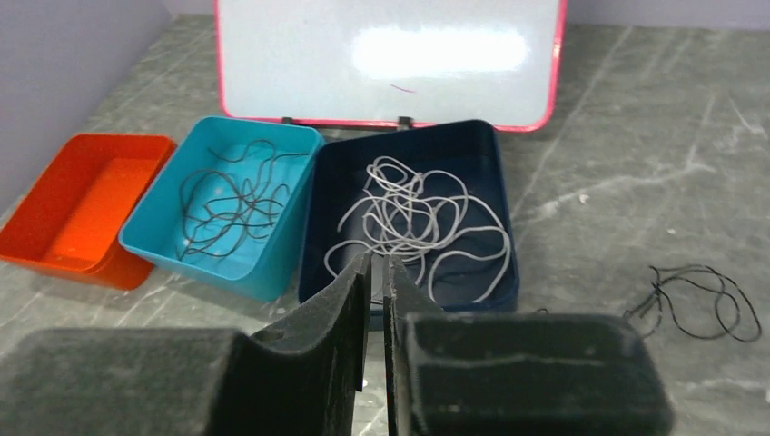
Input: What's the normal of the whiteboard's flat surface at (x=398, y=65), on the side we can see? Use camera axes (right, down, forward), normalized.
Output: (-0.41, 0.21, -0.89)
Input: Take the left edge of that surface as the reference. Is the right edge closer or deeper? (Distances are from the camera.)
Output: closer
